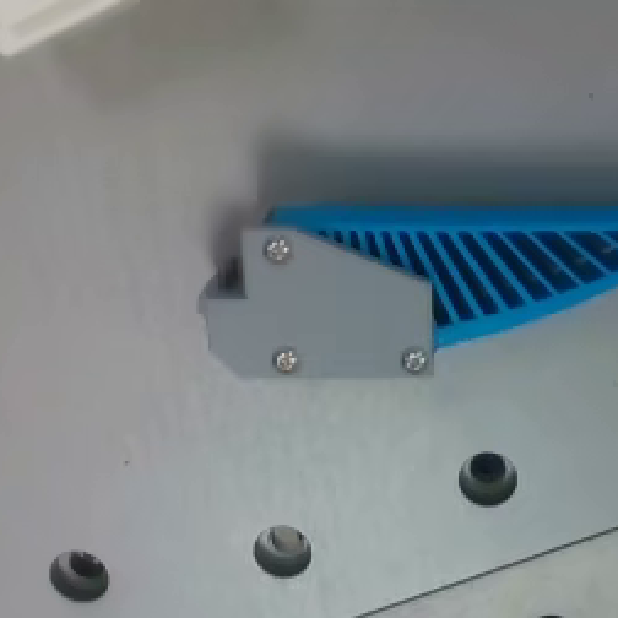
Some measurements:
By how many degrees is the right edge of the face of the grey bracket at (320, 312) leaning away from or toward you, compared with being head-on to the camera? toward by 4 deg
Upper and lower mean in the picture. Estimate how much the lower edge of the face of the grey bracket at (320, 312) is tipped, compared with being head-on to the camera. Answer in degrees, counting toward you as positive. -14
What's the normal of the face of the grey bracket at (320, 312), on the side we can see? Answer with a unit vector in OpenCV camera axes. (-0.08, 0.24, -0.97)
